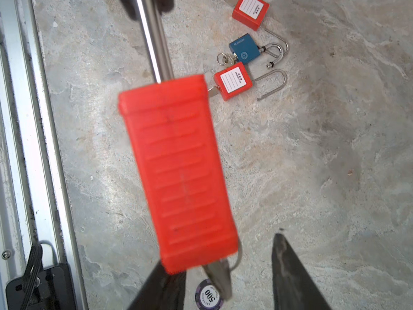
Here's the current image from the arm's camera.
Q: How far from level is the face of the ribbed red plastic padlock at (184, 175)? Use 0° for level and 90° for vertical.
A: 15°.
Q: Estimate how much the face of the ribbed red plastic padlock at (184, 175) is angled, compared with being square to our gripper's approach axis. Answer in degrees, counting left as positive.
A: -11
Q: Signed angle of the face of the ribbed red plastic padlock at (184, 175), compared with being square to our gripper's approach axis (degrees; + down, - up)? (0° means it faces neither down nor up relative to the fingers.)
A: -20
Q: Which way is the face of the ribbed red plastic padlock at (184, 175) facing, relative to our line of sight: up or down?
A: Down.
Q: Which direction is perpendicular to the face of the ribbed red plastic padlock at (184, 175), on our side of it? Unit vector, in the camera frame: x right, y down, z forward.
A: x=0.12, y=0.27, z=-0.96
